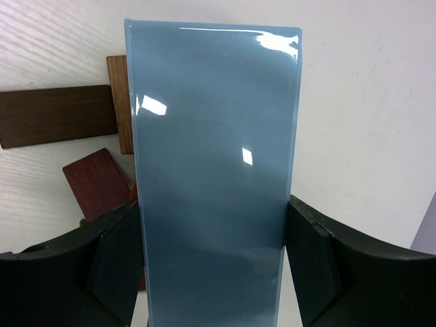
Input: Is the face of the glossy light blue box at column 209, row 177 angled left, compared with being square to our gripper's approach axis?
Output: No.
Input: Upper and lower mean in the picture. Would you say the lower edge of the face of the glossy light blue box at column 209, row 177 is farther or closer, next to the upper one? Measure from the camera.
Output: Farther.
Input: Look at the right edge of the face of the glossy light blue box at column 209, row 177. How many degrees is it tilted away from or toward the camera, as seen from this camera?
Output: 5° away from the camera.
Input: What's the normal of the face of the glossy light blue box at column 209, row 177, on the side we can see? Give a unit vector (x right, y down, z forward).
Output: x=0.11, y=0.28, z=-0.95
